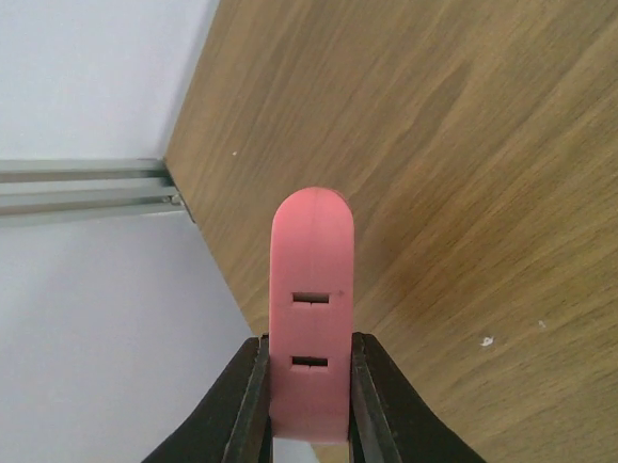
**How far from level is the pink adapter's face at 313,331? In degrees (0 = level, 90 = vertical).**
42°

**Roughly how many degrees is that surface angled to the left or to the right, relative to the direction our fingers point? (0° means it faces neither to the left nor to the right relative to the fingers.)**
left by 6°

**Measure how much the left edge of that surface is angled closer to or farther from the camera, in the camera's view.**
farther by 5°

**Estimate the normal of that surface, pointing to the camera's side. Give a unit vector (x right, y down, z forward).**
(-0.10, 0.01, -0.99)

